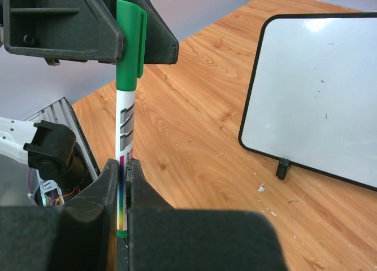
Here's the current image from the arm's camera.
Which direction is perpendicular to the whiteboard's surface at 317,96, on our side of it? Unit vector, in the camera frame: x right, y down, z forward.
(-0.51, 0.27, -0.82)
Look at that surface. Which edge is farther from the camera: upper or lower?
the lower edge
